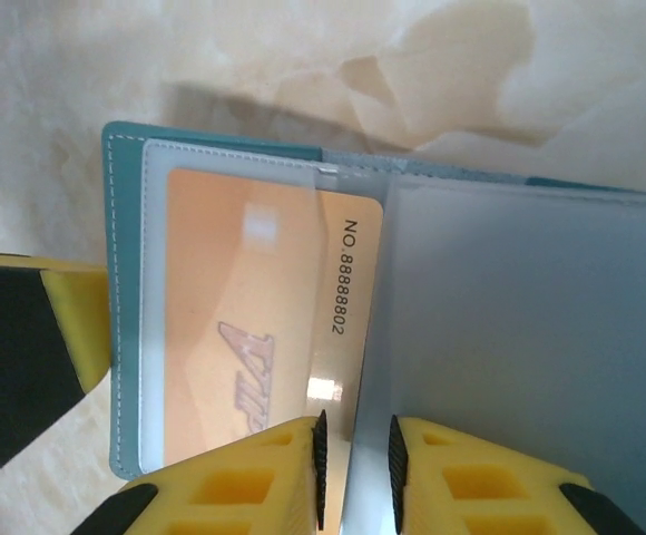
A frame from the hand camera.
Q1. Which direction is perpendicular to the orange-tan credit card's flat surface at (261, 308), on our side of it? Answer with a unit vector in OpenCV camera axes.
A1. [-0.44, 0.17, -0.88]

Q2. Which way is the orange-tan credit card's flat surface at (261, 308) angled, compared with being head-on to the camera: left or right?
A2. Left

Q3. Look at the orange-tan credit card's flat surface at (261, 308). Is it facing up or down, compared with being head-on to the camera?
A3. Down

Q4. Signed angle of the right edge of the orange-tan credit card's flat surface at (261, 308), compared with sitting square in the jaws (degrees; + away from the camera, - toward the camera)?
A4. -22

